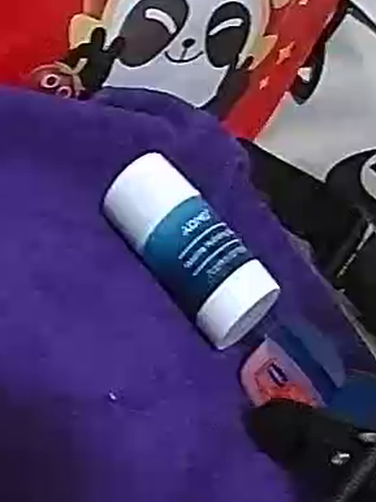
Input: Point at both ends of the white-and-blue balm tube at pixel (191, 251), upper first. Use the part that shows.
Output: (119, 172) and (257, 333)
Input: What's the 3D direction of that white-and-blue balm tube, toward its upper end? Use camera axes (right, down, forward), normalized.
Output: [-0.66, -0.70, 0.27]
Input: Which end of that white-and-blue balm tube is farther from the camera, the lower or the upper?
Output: the upper end
